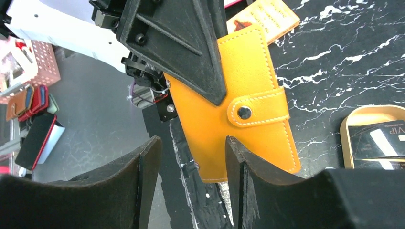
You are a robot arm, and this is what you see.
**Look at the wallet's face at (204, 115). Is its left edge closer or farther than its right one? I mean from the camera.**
Farther.

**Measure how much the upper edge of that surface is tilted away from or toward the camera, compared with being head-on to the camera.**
16° toward.

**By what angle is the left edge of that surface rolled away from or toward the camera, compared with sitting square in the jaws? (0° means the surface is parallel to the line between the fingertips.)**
24° away.

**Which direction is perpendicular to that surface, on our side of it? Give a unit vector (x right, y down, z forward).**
(-0.39, 0.26, -0.88)

